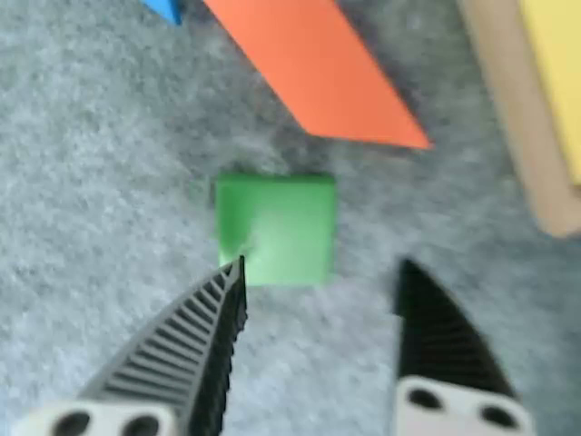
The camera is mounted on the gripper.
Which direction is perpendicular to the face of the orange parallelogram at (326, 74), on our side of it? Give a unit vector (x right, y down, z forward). (-0.01, 0.39, -0.92)
